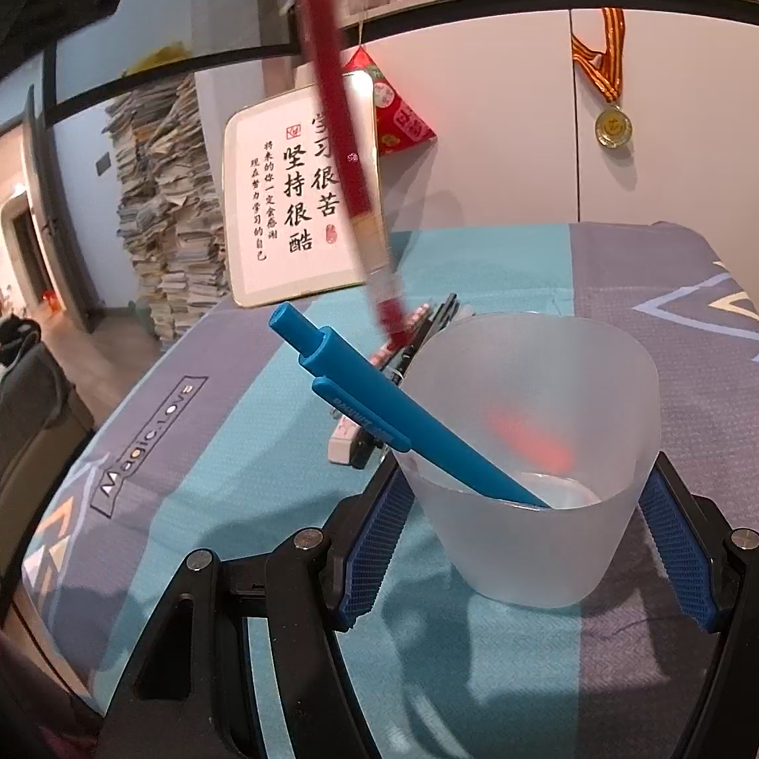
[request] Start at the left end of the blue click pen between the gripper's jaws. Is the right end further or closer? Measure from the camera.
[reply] further
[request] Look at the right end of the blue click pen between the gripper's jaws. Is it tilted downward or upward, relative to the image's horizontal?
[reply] down
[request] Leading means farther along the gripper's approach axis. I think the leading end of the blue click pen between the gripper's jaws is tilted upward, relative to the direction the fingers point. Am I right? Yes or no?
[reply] no
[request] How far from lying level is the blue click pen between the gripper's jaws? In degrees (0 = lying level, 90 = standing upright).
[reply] 61°
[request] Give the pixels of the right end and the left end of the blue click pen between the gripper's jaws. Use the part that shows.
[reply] (542, 518) and (272, 313)
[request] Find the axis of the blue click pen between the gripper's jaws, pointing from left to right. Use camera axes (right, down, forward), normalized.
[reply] [0.71, 0.57, 0.41]
